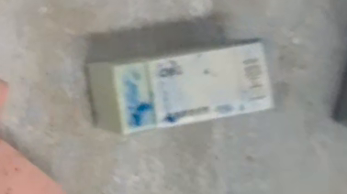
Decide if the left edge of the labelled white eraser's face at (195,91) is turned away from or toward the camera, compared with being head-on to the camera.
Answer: Toward.
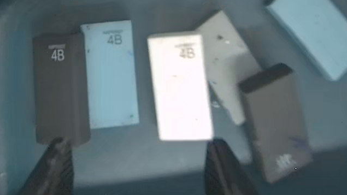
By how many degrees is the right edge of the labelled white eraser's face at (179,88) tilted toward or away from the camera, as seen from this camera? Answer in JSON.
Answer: {"direction": "toward", "degrees": 2}
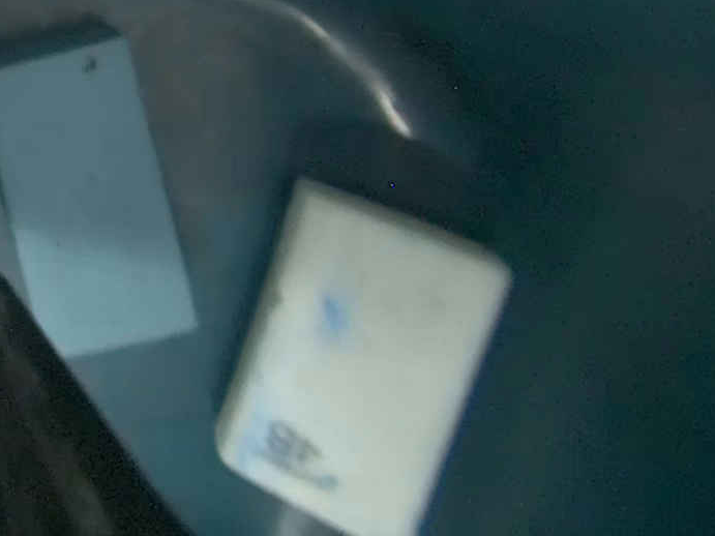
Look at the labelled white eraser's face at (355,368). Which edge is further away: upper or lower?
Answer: The lower edge.
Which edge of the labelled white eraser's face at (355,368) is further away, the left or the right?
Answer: The right edge.
